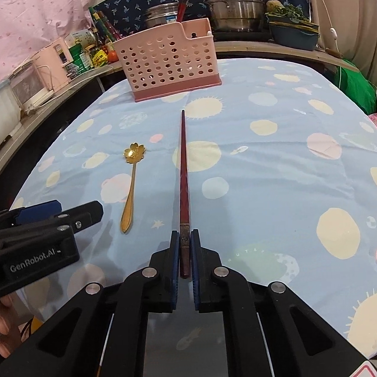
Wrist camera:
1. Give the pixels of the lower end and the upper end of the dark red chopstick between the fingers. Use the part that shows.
(185, 278) and (182, 110)
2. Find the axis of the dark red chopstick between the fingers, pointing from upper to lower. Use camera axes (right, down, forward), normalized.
x=0.03, y=0.73, z=-0.68
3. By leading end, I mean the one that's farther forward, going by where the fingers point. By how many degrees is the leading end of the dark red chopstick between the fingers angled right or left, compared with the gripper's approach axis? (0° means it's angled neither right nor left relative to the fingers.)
left by 1°
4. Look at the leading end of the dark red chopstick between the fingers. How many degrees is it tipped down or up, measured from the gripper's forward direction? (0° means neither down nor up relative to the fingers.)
up by 33°
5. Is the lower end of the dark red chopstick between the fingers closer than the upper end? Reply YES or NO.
YES
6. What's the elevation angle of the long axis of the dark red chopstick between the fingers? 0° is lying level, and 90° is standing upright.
4°
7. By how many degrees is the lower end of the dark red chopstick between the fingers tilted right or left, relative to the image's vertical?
right by 1°
